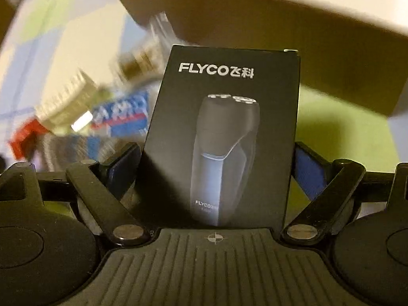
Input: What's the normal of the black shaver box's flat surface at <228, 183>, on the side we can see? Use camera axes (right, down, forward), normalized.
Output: x=-0.24, y=-0.22, z=-0.95
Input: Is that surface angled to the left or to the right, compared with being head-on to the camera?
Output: left
